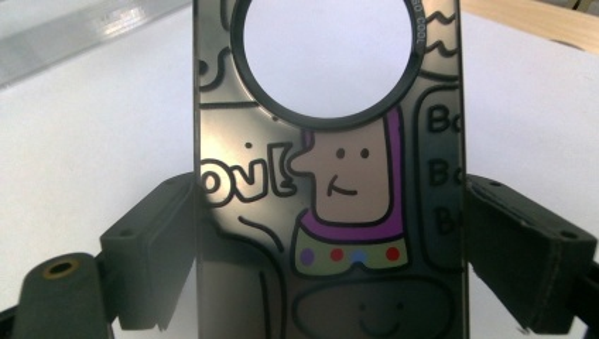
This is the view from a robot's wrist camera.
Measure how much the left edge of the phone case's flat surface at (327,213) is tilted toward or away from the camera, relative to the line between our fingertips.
2° away.
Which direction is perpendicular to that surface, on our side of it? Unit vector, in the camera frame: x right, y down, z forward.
x=-0.03, y=0.00, z=-1.00
